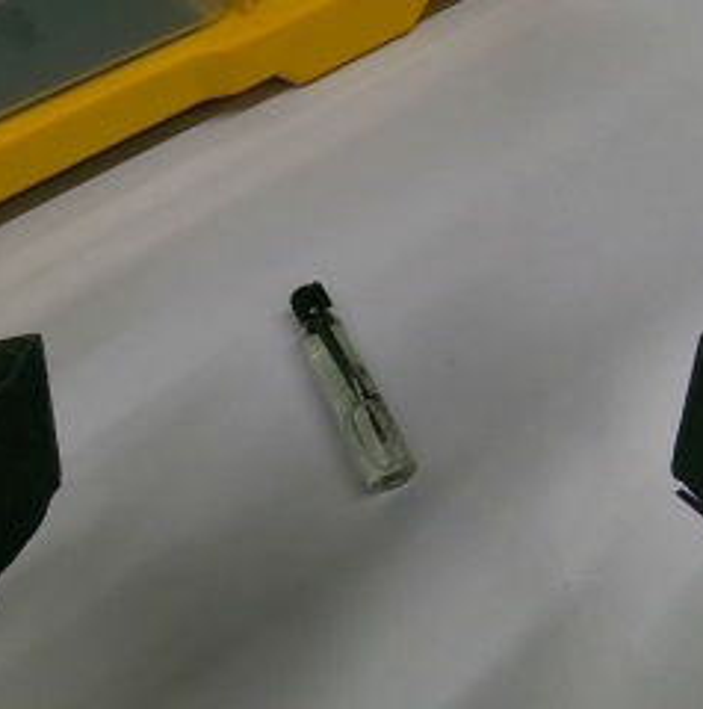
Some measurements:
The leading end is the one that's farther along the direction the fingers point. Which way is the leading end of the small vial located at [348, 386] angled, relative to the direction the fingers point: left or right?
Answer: Left.
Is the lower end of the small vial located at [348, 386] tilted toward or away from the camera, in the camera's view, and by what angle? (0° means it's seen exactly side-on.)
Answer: 27 deg toward.
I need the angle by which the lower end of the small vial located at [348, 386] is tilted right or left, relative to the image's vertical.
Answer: 26 deg right.
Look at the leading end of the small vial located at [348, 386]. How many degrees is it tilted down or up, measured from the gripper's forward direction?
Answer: 40 deg up.
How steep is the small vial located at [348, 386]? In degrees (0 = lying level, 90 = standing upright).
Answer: 4 deg.
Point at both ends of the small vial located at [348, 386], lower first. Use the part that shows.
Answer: [397, 485] and [299, 288]
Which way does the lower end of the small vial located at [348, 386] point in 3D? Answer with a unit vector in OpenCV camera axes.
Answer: [0.40, 0.78, -0.48]
